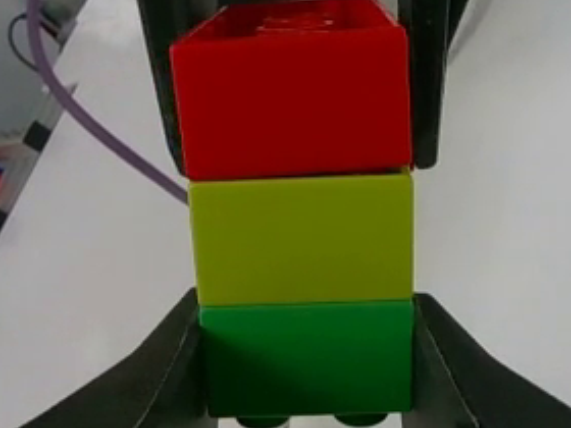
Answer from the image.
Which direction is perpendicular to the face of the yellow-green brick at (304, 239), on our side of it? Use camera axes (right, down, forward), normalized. x=-0.04, y=0.34, z=-0.94
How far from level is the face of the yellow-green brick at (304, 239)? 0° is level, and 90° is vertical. 64°
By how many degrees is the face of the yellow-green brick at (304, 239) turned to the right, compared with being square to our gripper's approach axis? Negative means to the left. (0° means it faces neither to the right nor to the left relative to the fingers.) 0
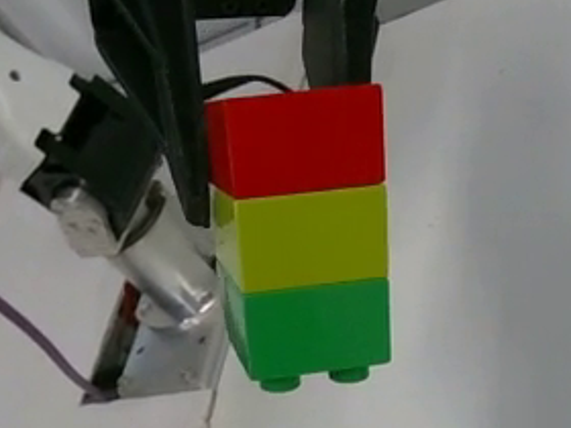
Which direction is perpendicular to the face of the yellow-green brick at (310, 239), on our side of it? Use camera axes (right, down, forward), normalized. x=0.18, y=0.12, z=-0.98
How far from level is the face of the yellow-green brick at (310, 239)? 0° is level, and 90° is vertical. 66°
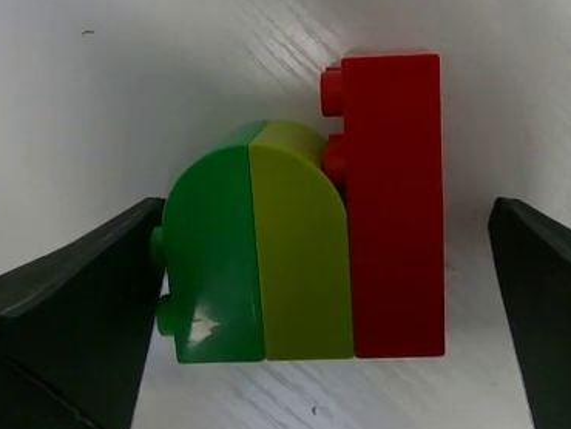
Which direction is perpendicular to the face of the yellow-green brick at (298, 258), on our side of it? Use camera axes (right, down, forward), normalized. x=-0.12, y=0.30, z=-0.95
